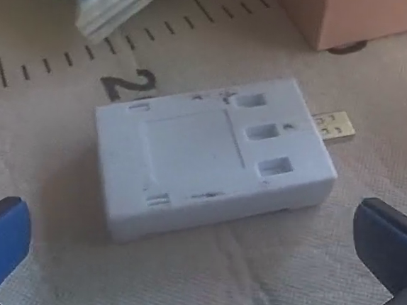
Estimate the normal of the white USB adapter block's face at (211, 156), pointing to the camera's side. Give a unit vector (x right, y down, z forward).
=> (0.03, -0.57, -0.82)
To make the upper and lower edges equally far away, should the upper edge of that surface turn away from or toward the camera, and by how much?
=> turn it 34 degrees toward the camera
